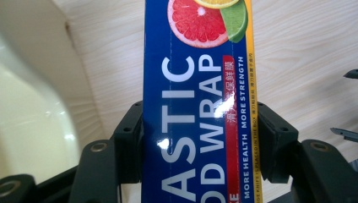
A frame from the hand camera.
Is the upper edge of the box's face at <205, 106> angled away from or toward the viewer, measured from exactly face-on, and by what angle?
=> Away from the viewer by 6°
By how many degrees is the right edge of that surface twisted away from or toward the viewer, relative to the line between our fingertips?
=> Away from the viewer by 1°
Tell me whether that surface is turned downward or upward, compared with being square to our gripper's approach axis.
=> Upward
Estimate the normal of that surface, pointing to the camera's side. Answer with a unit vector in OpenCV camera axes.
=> x=0.02, y=-0.13, z=-0.99
